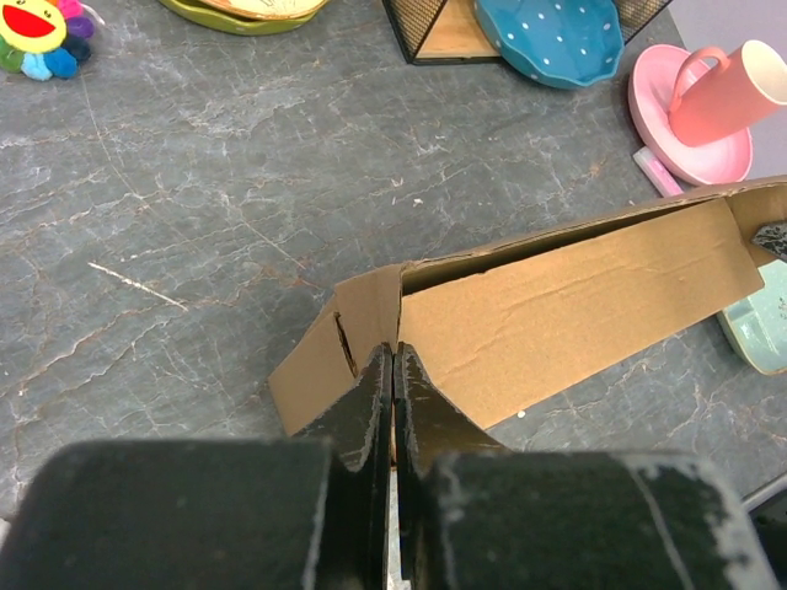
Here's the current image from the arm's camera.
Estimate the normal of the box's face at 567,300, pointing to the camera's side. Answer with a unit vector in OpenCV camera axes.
x=0.37, y=-0.21, z=-0.90
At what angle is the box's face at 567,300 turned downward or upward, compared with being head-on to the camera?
15 degrees up.
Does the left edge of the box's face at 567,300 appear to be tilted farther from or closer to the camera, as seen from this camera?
Closer.
